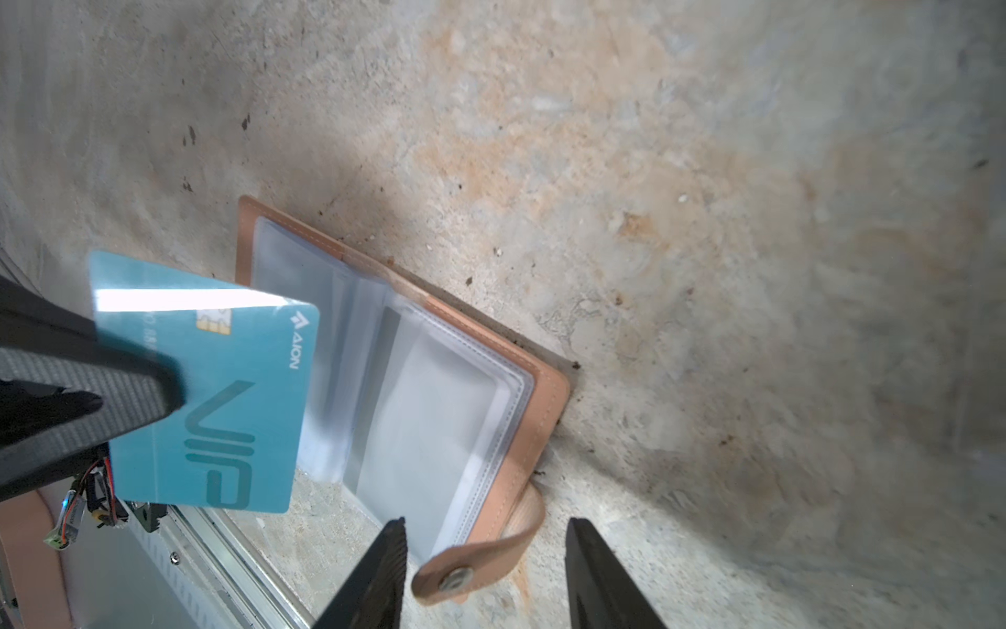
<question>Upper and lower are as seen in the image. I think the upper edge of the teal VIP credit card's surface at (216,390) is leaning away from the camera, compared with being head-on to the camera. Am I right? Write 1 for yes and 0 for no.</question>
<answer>0</answer>
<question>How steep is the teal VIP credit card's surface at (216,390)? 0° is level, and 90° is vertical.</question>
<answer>38°.</answer>
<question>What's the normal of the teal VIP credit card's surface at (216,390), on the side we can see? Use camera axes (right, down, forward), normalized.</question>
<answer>(0.19, 0.37, -0.91)</answer>
